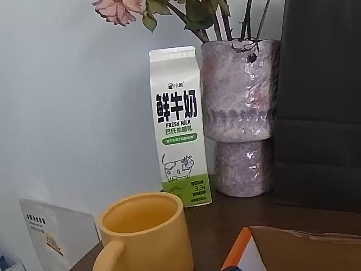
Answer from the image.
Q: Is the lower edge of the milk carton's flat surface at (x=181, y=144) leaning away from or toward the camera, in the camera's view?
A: Away.
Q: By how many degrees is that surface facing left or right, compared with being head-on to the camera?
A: Right by 6°.
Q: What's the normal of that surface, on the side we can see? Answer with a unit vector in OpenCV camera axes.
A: (0.10, 0.21, -0.97)
